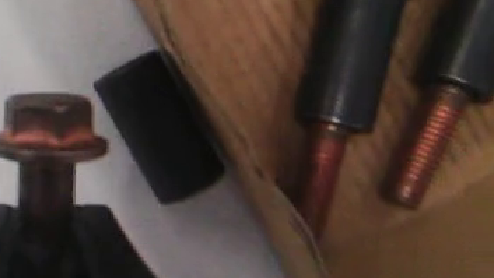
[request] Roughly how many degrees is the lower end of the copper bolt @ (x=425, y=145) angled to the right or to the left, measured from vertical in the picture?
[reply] Left by 25 degrees.
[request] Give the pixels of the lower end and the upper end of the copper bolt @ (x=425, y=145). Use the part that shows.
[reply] (x=398, y=203) and (x=453, y=85)
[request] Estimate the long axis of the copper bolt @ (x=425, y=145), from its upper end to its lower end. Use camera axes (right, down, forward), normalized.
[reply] [-0.40, 0.91, 0.04]
